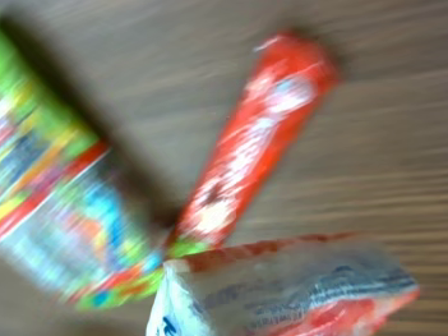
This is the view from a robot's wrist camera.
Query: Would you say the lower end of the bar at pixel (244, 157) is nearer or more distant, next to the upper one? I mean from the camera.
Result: more distant
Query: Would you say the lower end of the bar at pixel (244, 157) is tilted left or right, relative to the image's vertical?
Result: left
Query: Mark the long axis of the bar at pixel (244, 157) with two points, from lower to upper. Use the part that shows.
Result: (183, 262) and (312, 40)
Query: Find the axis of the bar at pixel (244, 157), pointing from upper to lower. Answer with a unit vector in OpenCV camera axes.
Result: [-0.39, 0.70, 0.60]
